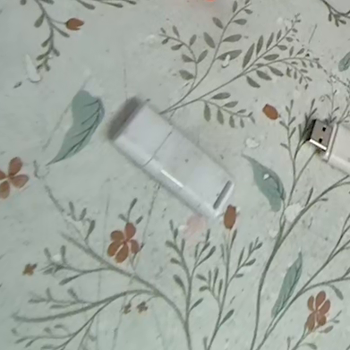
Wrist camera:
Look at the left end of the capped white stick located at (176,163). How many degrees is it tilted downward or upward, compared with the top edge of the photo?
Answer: up by 39°
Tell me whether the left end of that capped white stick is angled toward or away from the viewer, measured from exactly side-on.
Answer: toward
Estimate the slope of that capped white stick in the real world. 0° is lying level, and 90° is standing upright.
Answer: 2°
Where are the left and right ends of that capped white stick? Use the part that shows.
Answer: (123,119) and (228,206)
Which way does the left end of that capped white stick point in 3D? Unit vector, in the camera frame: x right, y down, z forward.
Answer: x=-0.74, y=-0.61, z=-0.28
